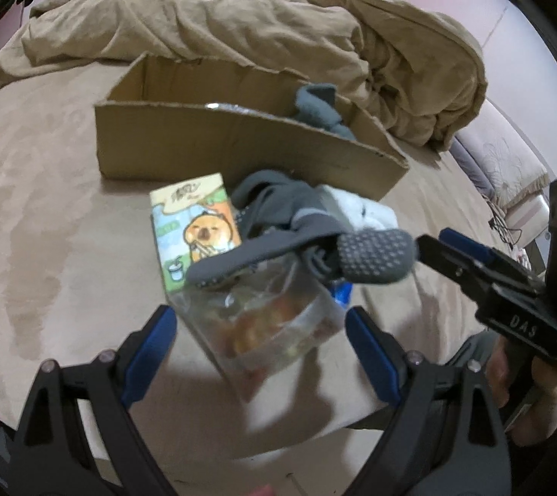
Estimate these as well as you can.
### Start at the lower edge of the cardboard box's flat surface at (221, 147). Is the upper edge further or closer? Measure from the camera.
Closer.

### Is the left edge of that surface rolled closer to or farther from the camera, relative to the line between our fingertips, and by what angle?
Closer to the camera by 7°.

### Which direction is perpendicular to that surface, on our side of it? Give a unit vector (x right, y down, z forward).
(0.15, 0.90, -0.42)

